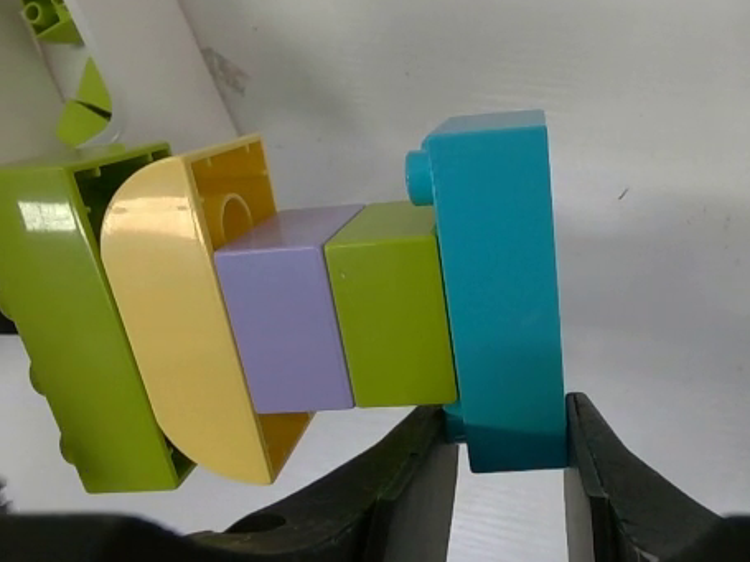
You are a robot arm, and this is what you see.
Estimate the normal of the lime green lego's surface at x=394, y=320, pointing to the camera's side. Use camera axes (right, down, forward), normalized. (-0.22, 0.32, -0.92)
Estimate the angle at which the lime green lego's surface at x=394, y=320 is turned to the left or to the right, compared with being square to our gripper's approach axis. right by 1°
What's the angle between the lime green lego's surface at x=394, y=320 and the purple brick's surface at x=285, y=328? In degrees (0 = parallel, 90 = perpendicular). 1°
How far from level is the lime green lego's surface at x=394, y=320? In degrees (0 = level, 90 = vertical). 19°
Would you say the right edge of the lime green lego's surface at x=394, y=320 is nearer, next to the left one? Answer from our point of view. yes
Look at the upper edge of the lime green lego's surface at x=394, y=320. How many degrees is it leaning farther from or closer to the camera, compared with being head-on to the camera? closer by 22°
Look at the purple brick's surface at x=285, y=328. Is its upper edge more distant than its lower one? no
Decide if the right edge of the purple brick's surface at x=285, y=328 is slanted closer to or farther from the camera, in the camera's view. closer
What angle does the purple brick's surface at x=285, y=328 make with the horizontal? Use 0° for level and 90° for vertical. 19°
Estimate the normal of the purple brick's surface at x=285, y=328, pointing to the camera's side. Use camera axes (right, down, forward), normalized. (-0.23, 0.32, -0.92)
